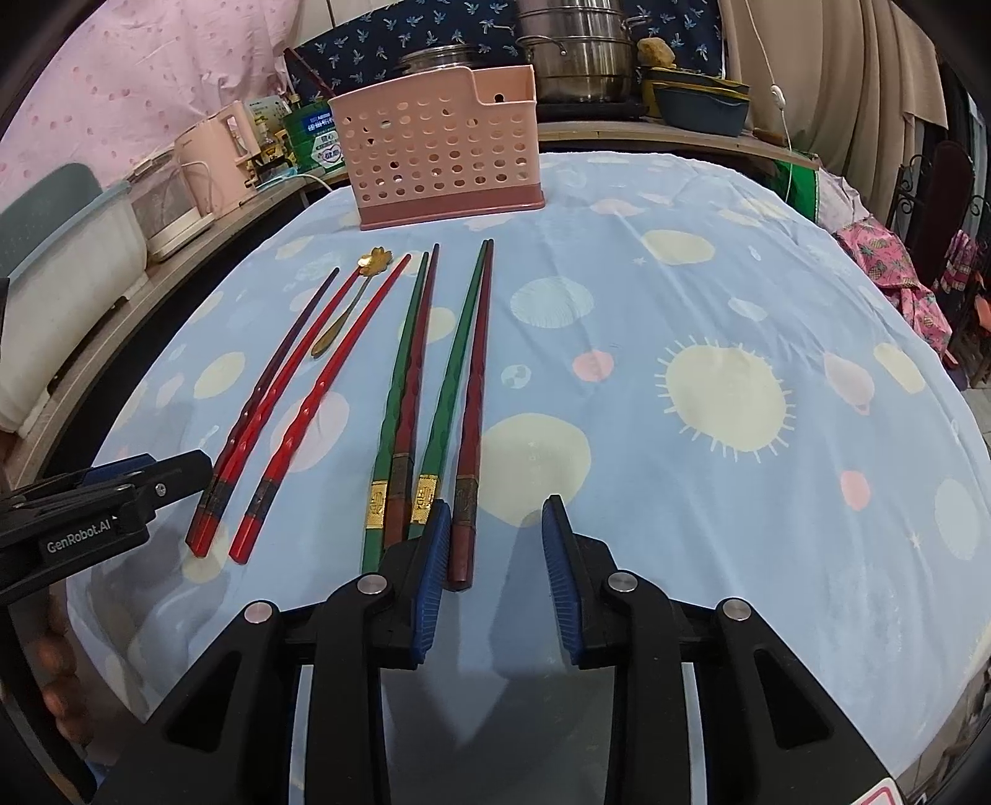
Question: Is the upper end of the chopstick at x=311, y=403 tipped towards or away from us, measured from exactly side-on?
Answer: Away

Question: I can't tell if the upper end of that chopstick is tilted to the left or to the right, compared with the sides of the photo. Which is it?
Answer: Right

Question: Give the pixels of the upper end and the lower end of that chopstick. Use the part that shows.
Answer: x=409, y=255 and x=235, y=562

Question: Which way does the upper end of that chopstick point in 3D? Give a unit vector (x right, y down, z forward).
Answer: (0.17, -0.74, 0.65)

